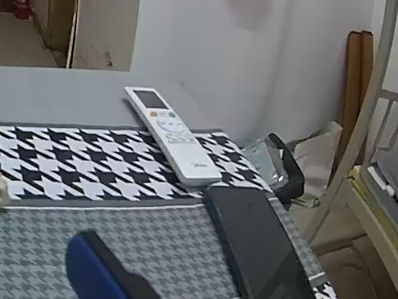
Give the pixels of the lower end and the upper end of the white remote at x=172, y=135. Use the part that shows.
x=210, y=190 and x=130, y=82
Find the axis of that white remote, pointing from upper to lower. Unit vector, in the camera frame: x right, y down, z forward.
x=0.49, y=0.57, z=-0.66
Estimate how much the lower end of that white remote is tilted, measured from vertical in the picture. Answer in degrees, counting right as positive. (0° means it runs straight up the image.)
37
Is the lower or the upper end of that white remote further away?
the upper end
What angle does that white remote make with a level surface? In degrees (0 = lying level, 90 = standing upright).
1 deg
